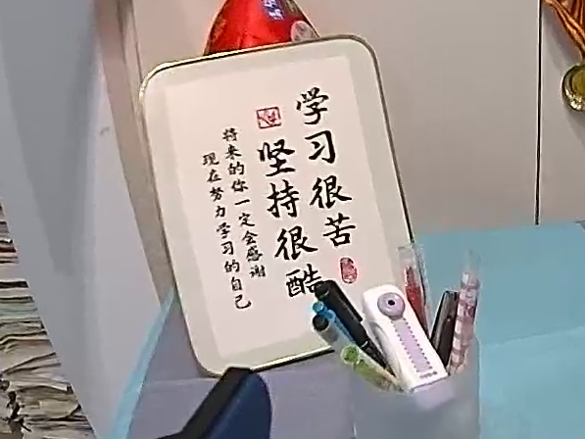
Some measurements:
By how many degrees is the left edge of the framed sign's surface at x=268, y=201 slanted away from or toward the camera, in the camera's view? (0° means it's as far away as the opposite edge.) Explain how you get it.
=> Normal (right, down, forward): (0.10, -0.03, -0.99)
Result: 4 degrees toward
